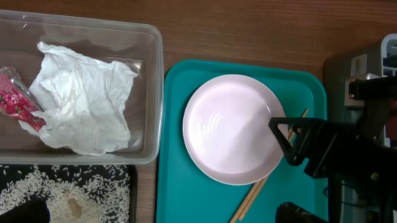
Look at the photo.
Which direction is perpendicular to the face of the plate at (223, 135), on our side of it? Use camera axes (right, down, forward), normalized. x=0.27, y=-0.17, z=-0.95
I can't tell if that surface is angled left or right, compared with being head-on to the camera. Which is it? right
